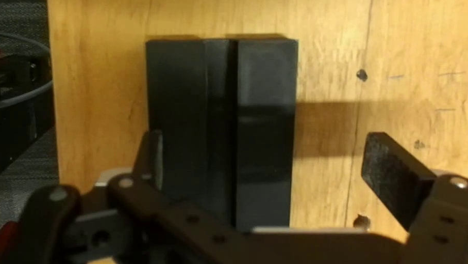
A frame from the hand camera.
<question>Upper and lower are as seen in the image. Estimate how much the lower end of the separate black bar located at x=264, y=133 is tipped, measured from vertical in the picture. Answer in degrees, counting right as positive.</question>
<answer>0</answer>
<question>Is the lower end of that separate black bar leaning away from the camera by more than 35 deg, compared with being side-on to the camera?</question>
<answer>no</answer>
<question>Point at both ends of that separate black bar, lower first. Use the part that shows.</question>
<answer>x=264, y=232 and x=265, y=39</answer>
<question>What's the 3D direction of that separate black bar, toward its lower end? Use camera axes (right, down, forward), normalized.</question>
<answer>x=0.01, y=0.95, z=0.32</answer>
